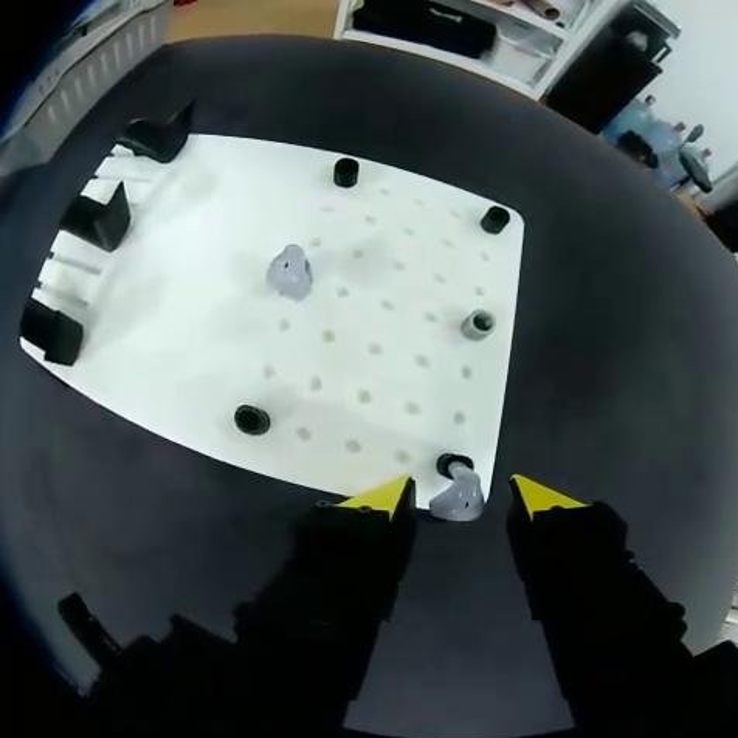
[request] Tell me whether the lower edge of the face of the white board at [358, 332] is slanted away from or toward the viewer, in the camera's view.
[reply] toward
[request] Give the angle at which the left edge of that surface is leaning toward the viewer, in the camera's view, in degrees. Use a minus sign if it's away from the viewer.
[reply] 3
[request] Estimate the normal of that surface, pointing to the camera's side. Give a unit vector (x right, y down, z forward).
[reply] [0.08, -0.19, -0.98]
